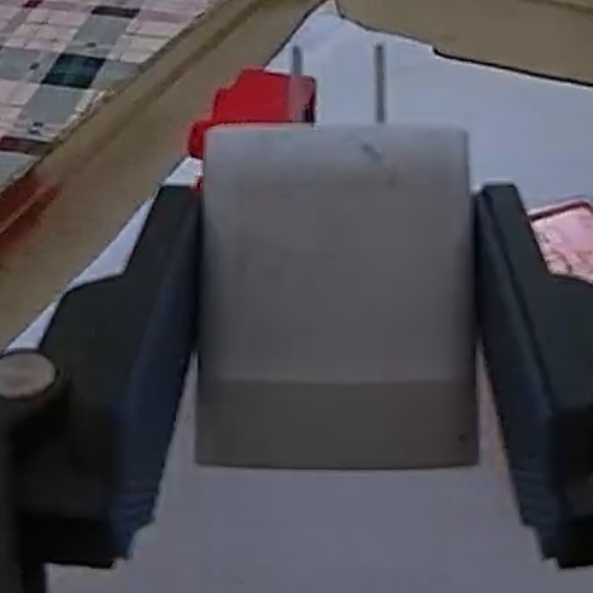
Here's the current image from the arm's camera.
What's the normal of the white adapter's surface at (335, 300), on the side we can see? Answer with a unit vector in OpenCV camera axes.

(-0.07, -0.11, -0.99)

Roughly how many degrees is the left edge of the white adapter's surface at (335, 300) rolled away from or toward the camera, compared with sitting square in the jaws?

2 deg away from the camera

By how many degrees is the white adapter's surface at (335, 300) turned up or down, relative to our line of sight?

6 deg up

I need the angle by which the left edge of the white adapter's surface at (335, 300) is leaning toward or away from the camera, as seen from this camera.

1 deg away from the camera

